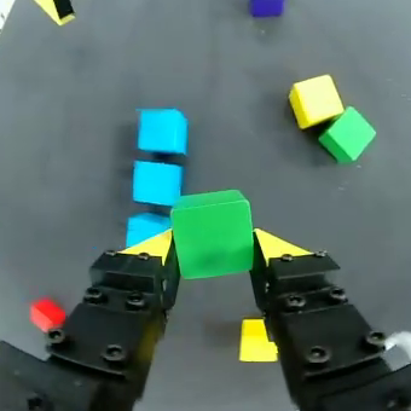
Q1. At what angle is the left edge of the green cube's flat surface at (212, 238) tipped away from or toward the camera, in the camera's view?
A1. 2° toward

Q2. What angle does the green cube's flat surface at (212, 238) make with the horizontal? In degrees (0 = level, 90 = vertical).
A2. 10°

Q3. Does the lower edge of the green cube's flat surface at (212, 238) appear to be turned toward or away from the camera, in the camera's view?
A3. away

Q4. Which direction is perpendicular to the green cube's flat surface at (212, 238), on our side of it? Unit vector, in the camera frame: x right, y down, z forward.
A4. x=0.00, y=0.17, z=-0.99

